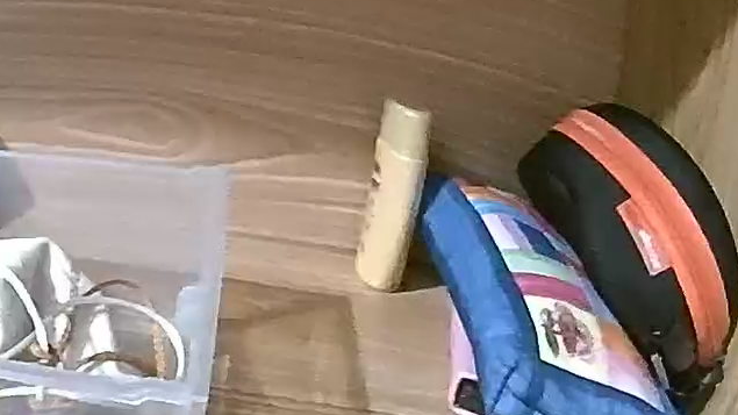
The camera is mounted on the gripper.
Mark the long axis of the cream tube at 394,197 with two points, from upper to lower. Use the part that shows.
408,103 and 375,290
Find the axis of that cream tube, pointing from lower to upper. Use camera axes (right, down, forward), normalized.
[0.20, -0.92, -0.34]
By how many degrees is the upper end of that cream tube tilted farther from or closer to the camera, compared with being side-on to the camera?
19 degrees closer
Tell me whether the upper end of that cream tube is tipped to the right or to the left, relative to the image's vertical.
right
